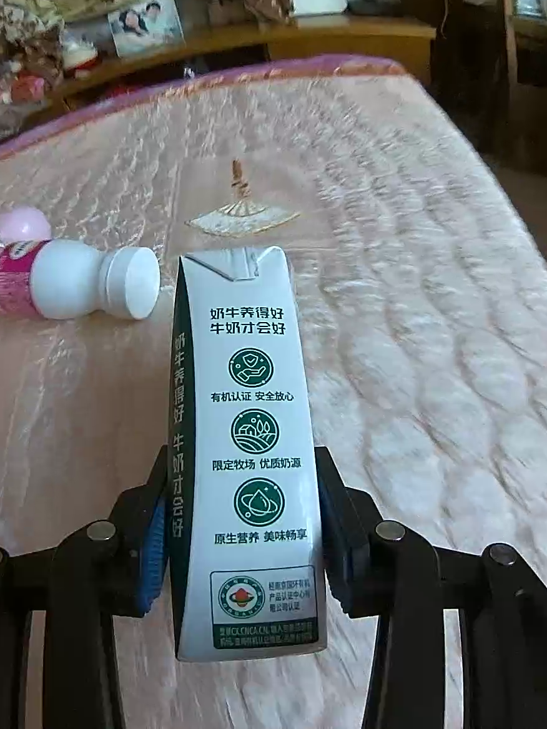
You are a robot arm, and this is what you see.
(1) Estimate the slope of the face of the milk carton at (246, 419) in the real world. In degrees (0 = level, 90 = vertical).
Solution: 14°
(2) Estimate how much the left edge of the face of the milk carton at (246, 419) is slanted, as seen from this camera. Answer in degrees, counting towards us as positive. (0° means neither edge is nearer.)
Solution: 2
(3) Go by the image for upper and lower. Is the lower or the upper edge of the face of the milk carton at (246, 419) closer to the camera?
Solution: the lower edge
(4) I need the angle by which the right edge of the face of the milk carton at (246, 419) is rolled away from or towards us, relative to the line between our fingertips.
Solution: 0°
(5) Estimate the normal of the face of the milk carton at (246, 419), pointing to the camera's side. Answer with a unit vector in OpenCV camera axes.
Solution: x=0.09, y=-0.43, z=-0.90
